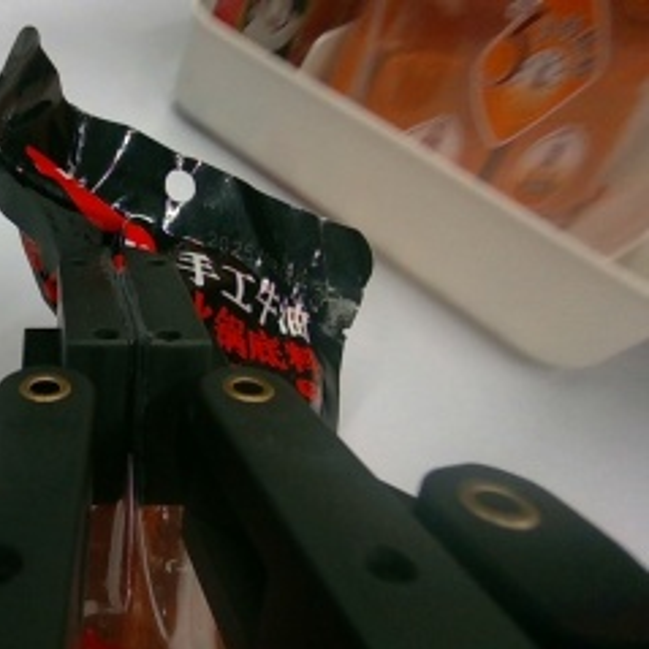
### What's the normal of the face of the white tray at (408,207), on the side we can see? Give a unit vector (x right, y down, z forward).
x=-0.49, y=0.56, z=-0.67

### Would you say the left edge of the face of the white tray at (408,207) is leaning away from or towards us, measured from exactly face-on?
Away

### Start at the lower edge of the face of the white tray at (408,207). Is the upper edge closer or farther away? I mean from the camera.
Closer

